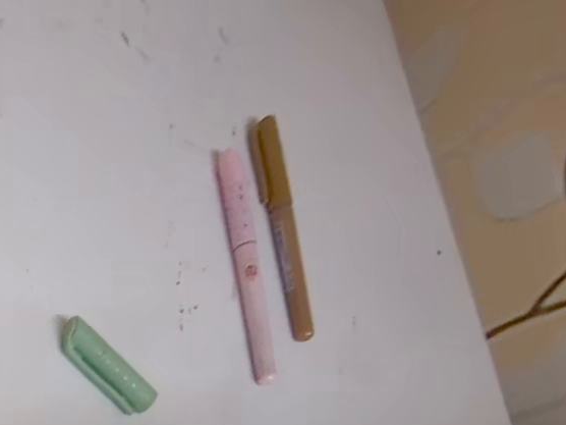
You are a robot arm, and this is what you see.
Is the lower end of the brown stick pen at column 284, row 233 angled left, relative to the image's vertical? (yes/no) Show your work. Ends: lower column 305, row 339; upper column 260, row 119
Result: No.
